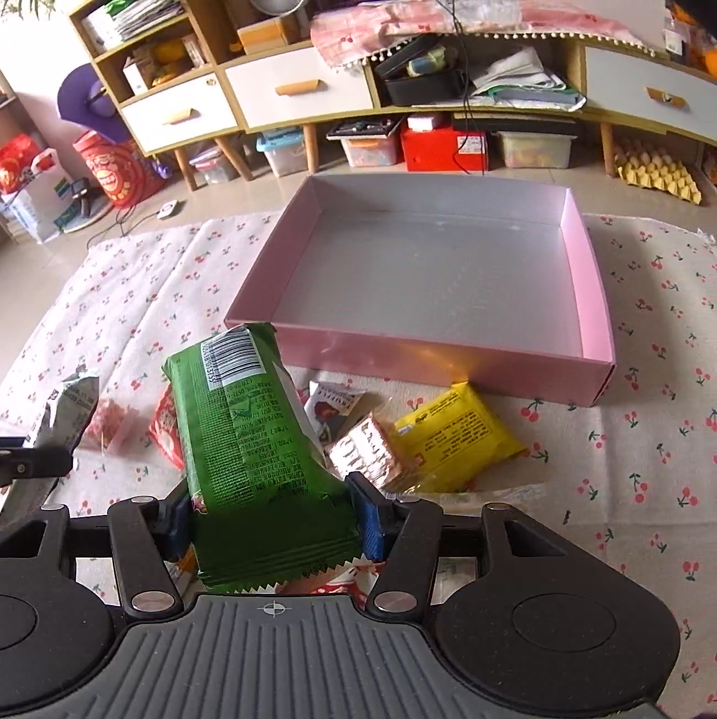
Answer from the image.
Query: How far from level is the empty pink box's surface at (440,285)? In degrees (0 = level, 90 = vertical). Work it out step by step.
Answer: Normal (right, down, forward): [-0.14, -0.58, -0.80]
Up: [-0.15, -0.59, -0.79]
Result: 1°
